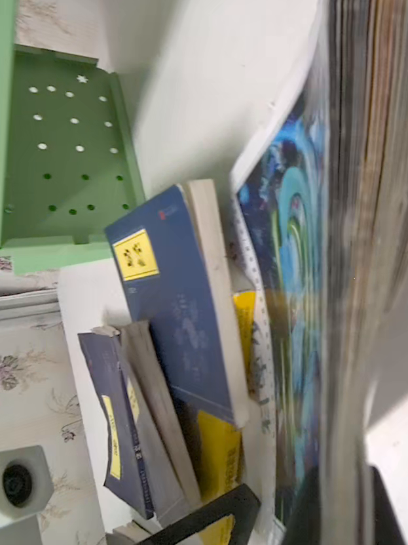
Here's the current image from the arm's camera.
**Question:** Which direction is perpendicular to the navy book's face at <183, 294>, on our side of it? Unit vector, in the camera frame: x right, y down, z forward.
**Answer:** (-0.89, 0.23, -0.40)

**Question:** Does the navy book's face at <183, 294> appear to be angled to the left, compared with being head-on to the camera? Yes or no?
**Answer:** Yes.

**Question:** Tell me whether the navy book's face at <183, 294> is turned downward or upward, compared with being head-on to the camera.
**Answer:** Downward.

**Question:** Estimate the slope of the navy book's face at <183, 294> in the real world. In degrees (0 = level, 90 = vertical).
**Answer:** 7 degrees.

